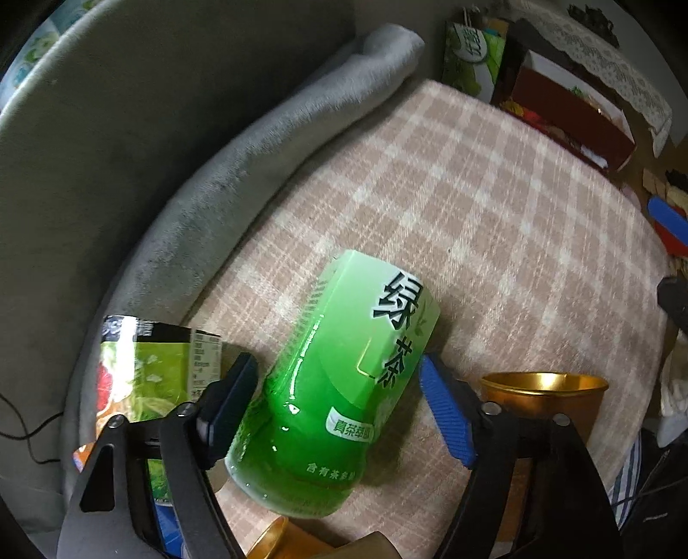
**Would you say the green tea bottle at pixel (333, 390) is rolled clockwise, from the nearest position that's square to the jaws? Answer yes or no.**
Yes

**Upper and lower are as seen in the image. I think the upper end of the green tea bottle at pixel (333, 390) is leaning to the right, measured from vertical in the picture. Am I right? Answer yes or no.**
Yes

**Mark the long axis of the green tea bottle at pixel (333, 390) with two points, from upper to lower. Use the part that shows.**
(395, 266) and (264, 507)

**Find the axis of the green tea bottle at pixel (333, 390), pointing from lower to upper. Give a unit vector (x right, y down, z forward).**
(0.46, -0.84, 0.29)

